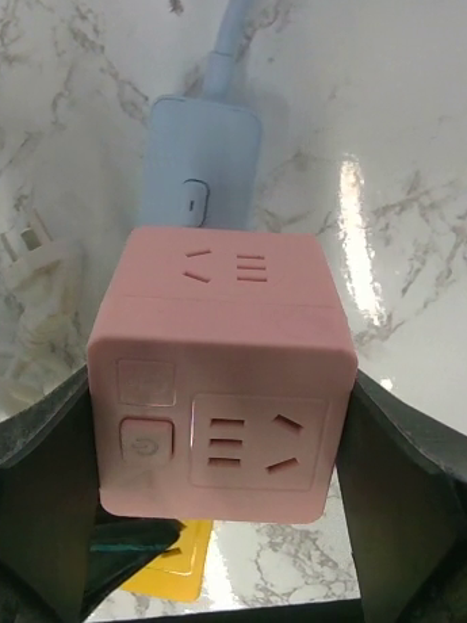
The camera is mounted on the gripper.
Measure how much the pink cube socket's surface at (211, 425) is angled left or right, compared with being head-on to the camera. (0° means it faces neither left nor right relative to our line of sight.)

left by 3°

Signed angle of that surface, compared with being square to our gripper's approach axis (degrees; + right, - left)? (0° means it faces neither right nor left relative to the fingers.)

-2

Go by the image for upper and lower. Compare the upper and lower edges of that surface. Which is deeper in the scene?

lower

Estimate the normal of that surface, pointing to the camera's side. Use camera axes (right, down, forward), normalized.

[-0.01, 0.44, -0.90]

